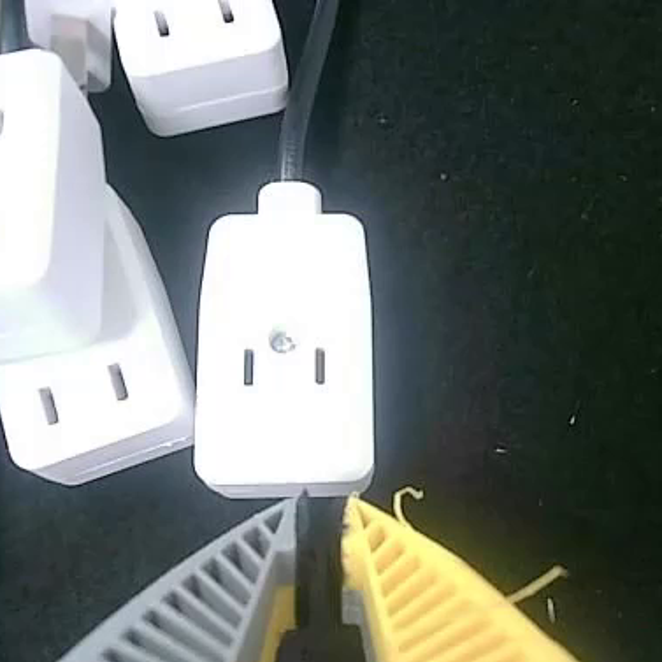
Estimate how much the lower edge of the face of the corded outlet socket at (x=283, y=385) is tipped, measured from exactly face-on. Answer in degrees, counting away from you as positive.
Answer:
-18
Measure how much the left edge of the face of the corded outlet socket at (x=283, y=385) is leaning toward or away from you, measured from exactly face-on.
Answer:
6 deg away
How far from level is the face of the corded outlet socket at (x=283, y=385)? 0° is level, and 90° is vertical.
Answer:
2 deg
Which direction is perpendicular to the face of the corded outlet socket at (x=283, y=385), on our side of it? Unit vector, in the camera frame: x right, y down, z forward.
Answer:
[-0.05, -0.38, -0.93]
